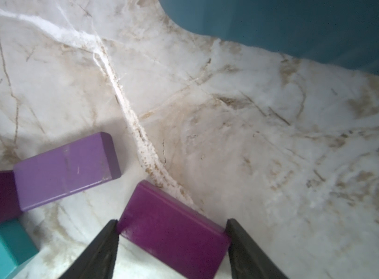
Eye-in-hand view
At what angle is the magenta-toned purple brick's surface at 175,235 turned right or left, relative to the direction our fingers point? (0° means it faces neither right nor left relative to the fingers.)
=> left by 6 deg
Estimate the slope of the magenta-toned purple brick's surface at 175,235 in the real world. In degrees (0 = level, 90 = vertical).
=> 1 deg
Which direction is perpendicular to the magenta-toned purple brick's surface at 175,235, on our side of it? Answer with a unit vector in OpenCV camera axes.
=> [0.02, -0.09, -1.00]
